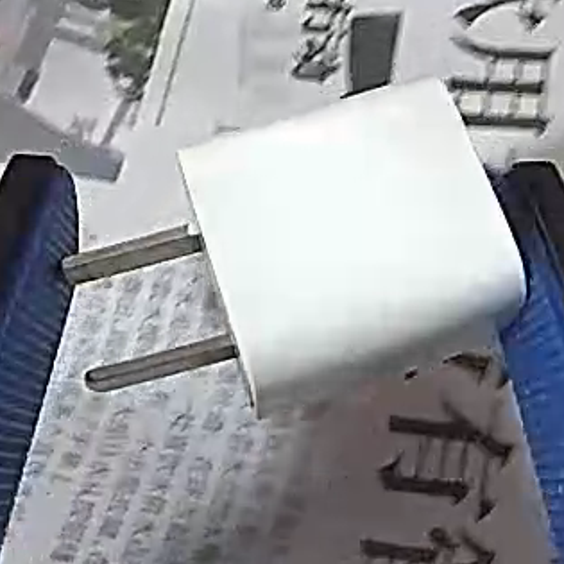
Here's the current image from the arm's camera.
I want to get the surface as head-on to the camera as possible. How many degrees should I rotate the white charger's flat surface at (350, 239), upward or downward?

Turn it downward by 17°.

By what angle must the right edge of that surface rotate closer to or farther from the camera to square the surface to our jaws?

Turn it farther from the camera by 2°.

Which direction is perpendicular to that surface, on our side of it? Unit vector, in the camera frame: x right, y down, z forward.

x=-0.04, y=-0.25, z=-0.97

